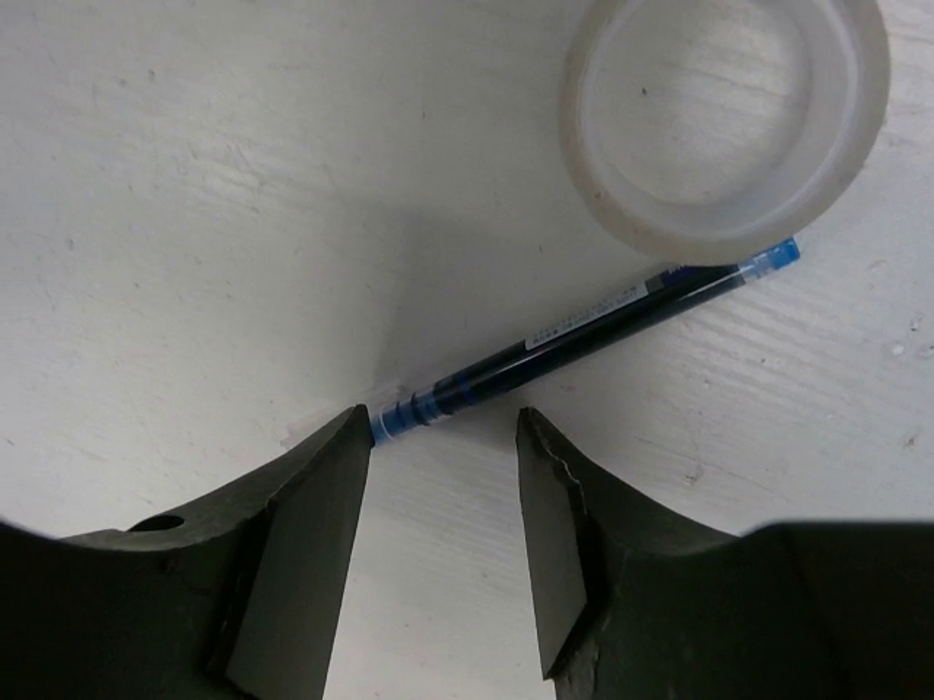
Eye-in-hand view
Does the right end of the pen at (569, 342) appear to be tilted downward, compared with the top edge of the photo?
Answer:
no
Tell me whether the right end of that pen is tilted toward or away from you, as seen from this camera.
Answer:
toward
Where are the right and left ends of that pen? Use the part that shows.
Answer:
(793, 240) and (370, 431)
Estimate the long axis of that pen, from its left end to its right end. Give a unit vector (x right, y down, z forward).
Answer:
(0.82, -0.40, -0.42)
